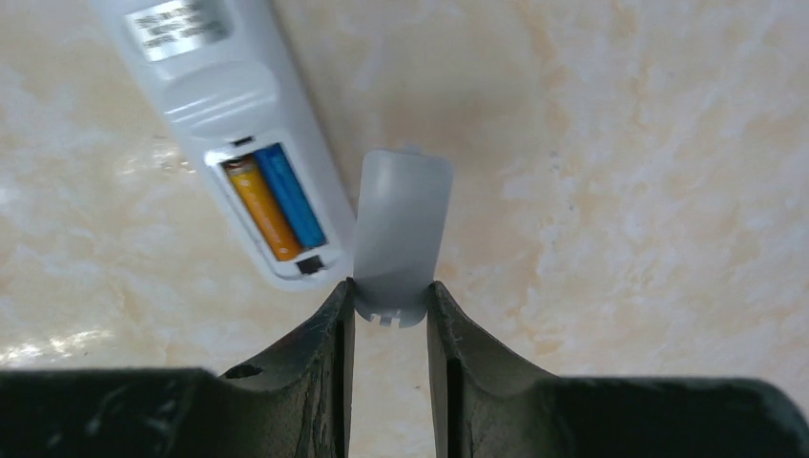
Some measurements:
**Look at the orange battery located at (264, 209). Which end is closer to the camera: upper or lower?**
Upper.

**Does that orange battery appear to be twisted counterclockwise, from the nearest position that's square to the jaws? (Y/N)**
Y

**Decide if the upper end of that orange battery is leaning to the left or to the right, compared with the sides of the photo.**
Left.

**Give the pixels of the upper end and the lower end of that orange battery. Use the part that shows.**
(234, 158) and (292, 258)

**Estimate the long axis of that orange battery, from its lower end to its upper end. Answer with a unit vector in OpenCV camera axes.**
[-0.23, -0.74, -0.63]

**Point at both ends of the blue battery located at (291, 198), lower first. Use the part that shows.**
(315, 247) and (265, 147)

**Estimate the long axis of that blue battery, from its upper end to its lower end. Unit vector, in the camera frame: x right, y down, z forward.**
[0.24, 0.76, 0.61]

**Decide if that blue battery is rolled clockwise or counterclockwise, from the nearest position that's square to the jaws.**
CCW.

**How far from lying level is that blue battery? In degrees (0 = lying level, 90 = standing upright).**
0°.

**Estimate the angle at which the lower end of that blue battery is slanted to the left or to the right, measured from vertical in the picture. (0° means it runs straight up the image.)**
27° right.

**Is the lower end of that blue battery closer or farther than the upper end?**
Farther.

